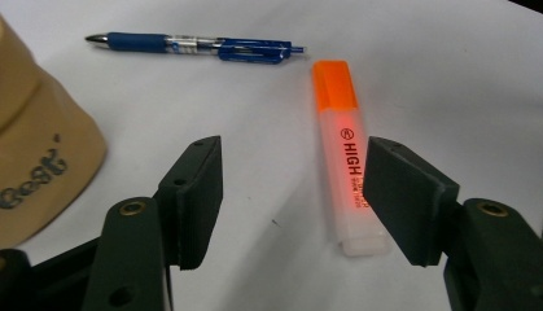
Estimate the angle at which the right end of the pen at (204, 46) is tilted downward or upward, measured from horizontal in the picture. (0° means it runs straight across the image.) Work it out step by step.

Ends: right (304, 54); left (86, 37)
Result: downward by 4 deg

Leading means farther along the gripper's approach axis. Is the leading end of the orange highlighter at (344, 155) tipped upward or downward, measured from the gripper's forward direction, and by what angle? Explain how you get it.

Ends: upper (330, 58); lower (357, 255)
Axis, lower to upper (right, down, forward): (-0.02, -0.91, 0.41)
Fingers: (0.01, -0.32, 0.95)
Result: upward by 47 deg

